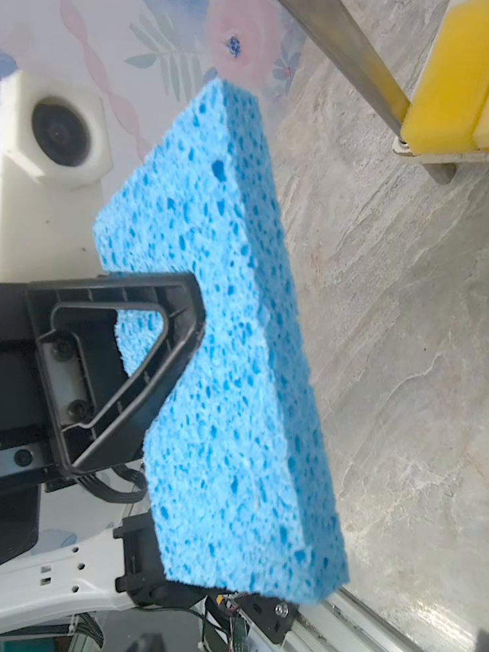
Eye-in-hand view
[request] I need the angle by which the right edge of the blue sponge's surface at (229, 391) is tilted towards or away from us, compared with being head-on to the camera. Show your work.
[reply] Normal (right, down, forward): [-0.79, 0.02, -0.61]
Result: towards us by 55°
